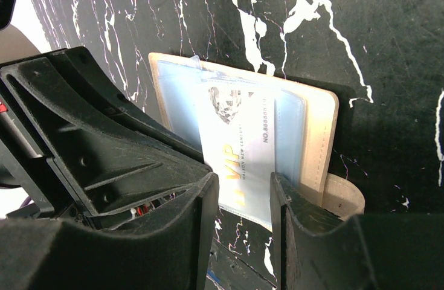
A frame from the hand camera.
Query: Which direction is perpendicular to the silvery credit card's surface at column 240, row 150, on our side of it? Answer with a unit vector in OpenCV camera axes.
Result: [-0.66, 0.40, -0.64]
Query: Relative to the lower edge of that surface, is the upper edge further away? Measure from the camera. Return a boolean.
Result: false
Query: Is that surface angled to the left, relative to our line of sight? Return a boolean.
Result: true
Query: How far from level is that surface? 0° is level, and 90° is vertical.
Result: 10 deg
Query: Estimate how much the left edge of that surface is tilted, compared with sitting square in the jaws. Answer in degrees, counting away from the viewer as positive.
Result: 35
